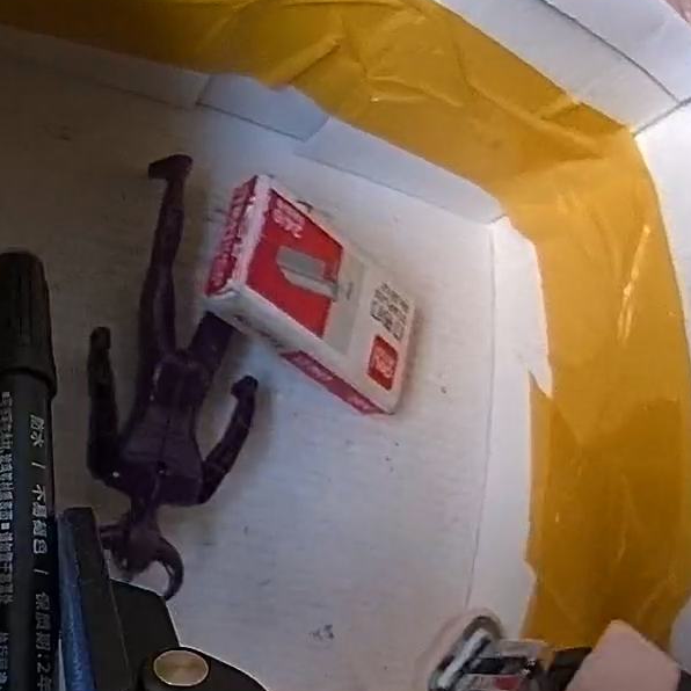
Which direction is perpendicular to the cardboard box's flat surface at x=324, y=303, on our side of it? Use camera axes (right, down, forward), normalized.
(0.75, -0.07, -0.65)
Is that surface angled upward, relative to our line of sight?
Yep
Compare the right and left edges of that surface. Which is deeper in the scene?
Right
